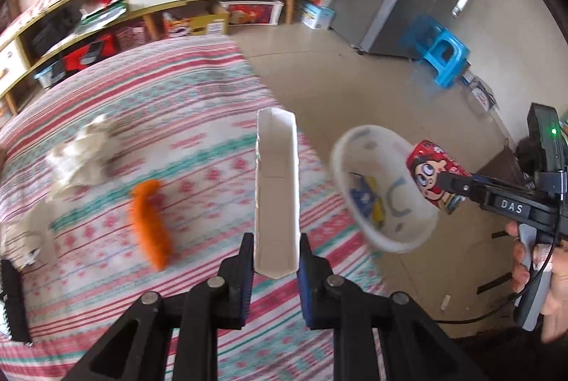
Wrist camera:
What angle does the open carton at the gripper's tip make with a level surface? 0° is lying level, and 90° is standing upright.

14°

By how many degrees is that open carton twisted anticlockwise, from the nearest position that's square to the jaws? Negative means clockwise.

-1

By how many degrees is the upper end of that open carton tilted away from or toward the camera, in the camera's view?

away by 10°

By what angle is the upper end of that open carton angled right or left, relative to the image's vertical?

right by 1°

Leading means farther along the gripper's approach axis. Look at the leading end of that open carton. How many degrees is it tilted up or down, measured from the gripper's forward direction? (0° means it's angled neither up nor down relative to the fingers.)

up by 64°

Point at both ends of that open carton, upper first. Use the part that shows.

x=278, y=107 and x=276, y=279

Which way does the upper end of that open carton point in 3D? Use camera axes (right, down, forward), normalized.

(0.01, -0.99, 0.16)

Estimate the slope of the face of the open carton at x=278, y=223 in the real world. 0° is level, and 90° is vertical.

14°

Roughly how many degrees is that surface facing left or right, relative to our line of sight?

right by 6°

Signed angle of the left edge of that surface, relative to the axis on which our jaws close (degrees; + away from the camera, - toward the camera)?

-4

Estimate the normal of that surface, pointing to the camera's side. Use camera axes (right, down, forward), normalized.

(0.12, -0.19, -0.97)

